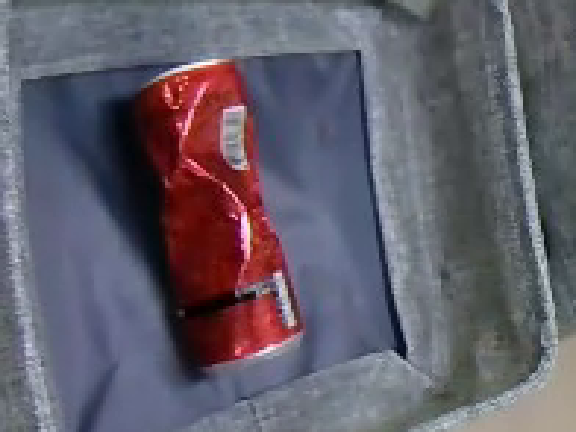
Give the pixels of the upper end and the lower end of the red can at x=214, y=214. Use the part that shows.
x=185, y=65 and x=251, y=360
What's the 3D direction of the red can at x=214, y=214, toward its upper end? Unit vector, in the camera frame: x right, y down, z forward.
x=-0.26, y=-0.97, z=-0.02
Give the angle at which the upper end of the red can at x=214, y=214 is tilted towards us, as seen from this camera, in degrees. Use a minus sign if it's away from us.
0
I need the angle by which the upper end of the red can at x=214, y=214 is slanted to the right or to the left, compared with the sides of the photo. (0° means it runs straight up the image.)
Left by 13 degrees
